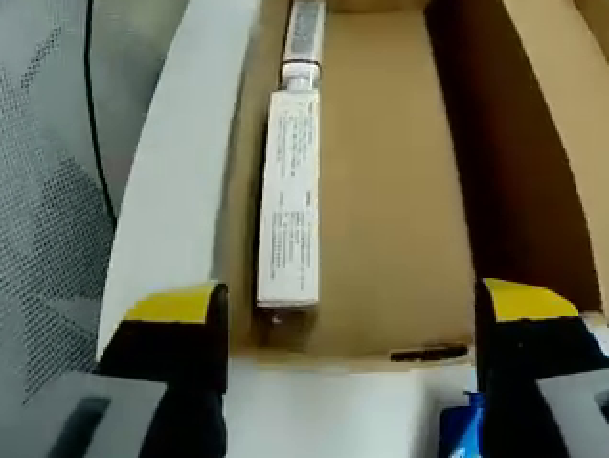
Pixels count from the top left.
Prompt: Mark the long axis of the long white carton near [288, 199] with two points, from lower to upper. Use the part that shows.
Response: [285, 308] and [295, 89]

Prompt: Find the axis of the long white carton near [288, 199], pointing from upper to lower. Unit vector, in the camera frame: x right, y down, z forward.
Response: [-0.02, 0.94, -0.34]

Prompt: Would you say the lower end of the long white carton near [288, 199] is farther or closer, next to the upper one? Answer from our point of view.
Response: closer

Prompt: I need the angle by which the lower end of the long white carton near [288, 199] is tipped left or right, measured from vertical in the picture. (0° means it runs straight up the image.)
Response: 2 deg left

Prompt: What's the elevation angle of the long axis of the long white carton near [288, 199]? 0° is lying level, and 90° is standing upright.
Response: 0 deg

